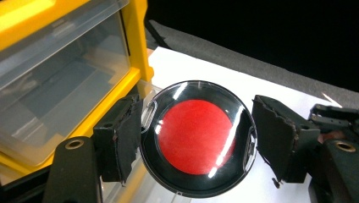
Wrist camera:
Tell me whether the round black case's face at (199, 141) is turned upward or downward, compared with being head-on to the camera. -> up
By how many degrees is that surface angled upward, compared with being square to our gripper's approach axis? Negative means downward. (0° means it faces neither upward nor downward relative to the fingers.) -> 41
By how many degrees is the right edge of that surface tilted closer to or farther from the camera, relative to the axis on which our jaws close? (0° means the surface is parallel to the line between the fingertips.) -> 1 degree farther
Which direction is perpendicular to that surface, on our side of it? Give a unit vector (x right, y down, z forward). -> [0.02, -0.39, -0.92]
